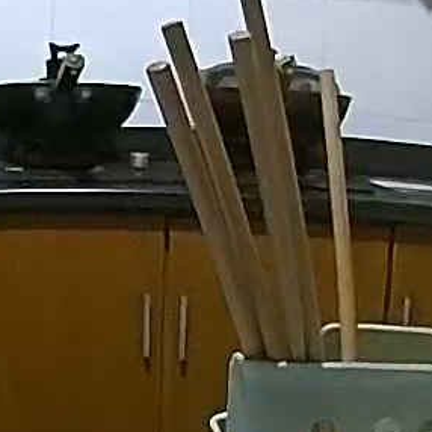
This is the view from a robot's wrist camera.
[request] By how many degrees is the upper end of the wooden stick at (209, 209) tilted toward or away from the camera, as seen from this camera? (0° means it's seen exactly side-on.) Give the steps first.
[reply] Ends: upper (156, 62); lower (258, 359)
Axis, lower to upper (right, down, forward): x=-0.28, y=-0.86, z=-0.43
Result: Toward the camera by 26 degrees
